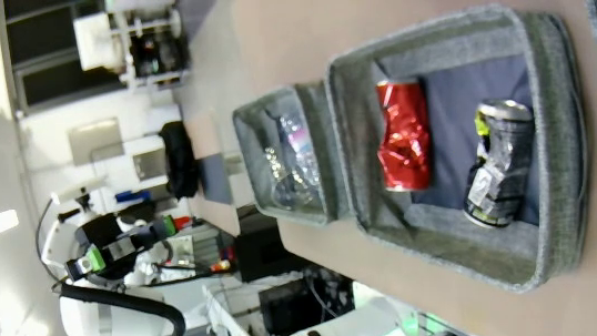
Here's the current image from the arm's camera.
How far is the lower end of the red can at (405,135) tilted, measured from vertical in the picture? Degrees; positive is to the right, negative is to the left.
1
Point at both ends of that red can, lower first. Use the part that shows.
(405,190) and (403,80)
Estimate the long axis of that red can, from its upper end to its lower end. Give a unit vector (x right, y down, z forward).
[0.05, 0.99, 0.16]
